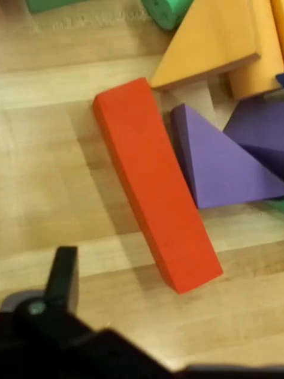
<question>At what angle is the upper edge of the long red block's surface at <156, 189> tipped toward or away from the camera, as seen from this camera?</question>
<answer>toward by 1 degree</answer>
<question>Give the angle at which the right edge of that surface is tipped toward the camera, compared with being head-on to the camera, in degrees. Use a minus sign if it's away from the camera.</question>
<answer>-9</answer>
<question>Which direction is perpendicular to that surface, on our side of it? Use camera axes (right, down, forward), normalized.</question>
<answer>x=0.13, y=0.01, z=-0.99</answer>
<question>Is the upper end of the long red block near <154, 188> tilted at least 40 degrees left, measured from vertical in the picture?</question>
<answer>no</answer>
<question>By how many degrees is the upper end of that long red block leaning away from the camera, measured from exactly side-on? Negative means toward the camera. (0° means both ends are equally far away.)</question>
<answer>-5</answer>
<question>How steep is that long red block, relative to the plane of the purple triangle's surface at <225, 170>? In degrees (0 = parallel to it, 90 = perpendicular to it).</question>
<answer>1 degree</answer>
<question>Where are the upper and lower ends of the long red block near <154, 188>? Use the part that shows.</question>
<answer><114, 87> and <194, 288></answer>
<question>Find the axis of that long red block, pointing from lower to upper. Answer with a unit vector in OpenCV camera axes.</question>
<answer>x=-0.37, y=-0.93, z=-0.07</answer>
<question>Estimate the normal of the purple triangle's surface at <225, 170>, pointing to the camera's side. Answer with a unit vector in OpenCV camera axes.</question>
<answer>x=0.20, y=-0.03, z=-0.98</answer>
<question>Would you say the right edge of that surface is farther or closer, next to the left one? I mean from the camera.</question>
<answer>farther</answer>
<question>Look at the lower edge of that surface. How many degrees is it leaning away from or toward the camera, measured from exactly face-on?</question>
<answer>toward by 4 degrees</answer>
